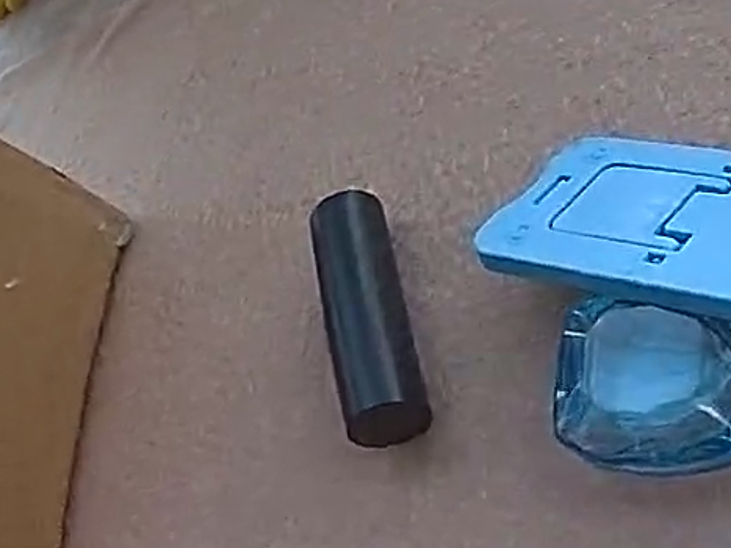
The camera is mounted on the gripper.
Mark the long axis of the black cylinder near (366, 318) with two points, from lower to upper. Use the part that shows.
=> (392, 445) and (344, 190)
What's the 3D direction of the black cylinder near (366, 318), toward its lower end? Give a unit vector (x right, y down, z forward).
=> (0.16, 0.79, -0.59)
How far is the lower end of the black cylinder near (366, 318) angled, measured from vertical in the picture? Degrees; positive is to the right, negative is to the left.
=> 11
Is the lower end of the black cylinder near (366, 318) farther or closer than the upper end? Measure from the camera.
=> closer
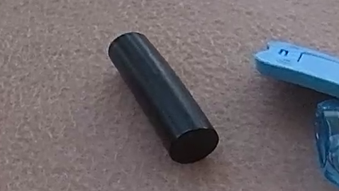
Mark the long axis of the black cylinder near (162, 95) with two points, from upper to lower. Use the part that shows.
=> (119, 35) and (201, 158)
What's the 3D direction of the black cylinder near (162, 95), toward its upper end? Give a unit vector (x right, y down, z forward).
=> (-0.40, -0.67, 0.63)
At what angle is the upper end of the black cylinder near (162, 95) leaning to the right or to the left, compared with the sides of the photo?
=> left by 34 degrees
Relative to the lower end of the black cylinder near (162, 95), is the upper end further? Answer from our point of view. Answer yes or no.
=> yes
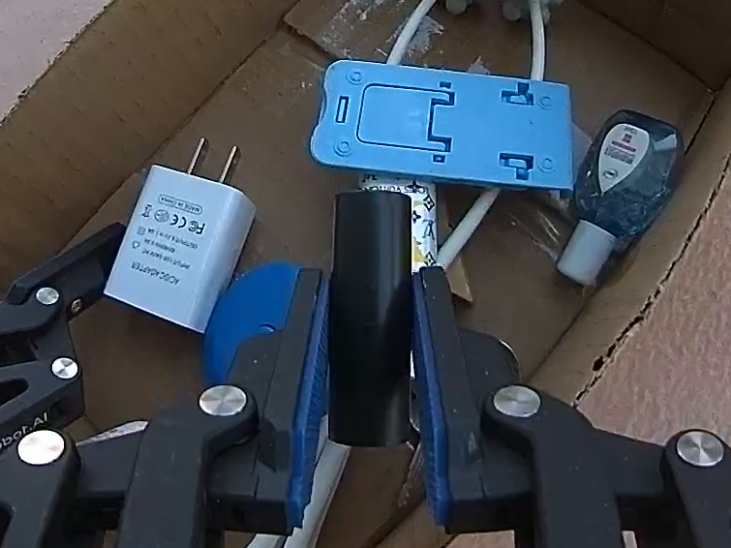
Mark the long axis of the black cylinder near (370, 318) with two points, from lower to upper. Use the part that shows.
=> (363, 446) and (376, 190)
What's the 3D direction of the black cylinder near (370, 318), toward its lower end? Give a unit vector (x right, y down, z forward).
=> (-0.05, 1.00, -0.08)
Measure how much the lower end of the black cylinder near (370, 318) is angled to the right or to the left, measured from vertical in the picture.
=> left by 3 degrees
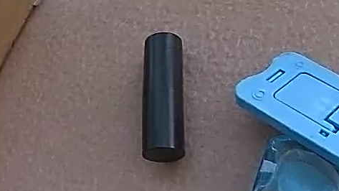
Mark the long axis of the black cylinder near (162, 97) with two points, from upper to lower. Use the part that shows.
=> (162, 31) and (164, 162)
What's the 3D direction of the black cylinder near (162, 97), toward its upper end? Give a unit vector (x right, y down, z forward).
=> (-0.03, -0.89, 0.45)
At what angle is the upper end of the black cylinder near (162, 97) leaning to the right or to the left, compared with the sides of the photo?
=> left by 1 degree
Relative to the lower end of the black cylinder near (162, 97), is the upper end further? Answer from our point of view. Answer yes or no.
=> yes
